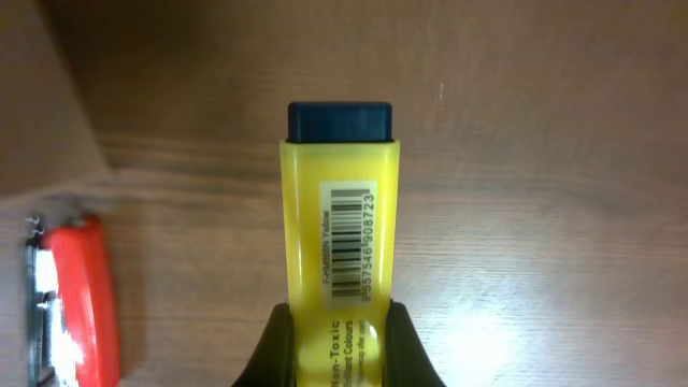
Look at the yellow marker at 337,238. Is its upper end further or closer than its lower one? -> closer
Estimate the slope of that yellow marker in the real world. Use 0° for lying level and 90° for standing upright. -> 4°
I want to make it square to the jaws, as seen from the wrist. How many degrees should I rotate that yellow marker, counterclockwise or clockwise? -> 0°
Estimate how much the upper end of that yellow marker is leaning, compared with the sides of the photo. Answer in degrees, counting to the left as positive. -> 0
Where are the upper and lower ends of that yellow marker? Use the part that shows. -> 338,103 and 336,386
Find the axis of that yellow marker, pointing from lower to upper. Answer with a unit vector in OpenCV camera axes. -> (0.01, -0.97, -0.25)
